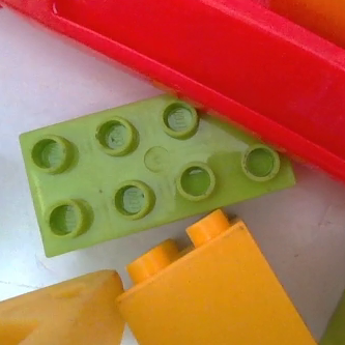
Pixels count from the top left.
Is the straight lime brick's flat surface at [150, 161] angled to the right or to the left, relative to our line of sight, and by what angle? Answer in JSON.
{"direction": "left", "degrees": 11}
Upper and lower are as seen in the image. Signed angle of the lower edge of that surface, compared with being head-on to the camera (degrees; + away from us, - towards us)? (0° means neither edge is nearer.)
-5
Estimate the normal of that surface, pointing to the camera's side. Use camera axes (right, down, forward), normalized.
(-0.14, -0.06, -0.99)
